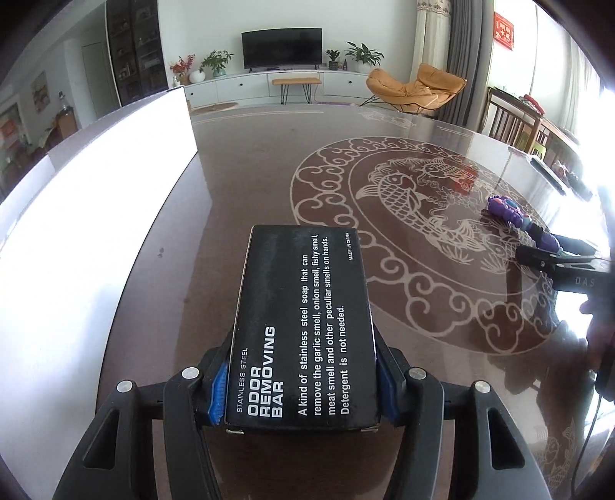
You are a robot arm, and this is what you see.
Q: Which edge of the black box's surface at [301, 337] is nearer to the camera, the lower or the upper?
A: The lower edge.
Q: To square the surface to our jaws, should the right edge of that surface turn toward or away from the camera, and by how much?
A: Turn it toward the camera by 1 degree.
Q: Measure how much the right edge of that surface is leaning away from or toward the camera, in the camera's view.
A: Away from the camera by 2 degrees.
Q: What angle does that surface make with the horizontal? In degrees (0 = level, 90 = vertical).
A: 2 degrees.
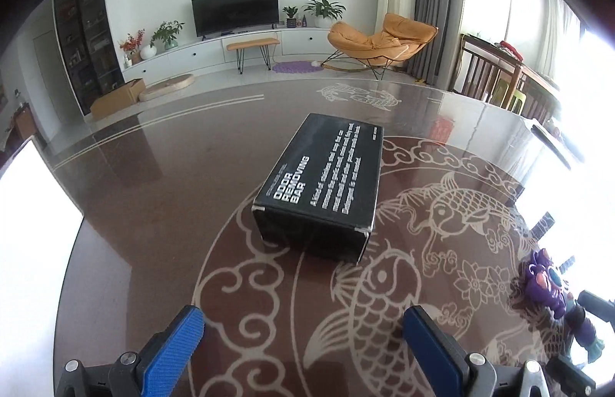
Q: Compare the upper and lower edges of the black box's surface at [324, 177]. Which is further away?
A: The upper edge.
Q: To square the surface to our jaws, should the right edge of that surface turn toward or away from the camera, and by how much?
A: Turn it away from the camera by 3 degrees.
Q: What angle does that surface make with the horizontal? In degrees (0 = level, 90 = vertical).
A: 2 degrees.
